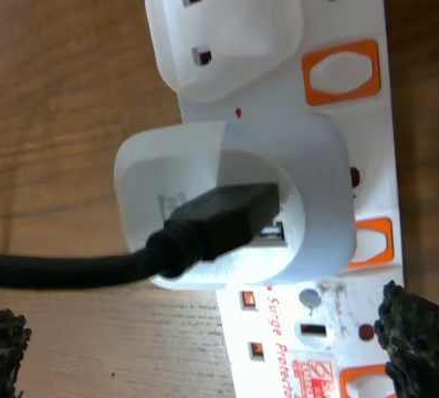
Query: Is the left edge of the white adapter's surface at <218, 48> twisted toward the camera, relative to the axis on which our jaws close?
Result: No
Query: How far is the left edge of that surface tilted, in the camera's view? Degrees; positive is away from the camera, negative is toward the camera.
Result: 20
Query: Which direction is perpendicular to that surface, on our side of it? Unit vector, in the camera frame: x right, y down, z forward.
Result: (-0.33, 0.28, -0.90)
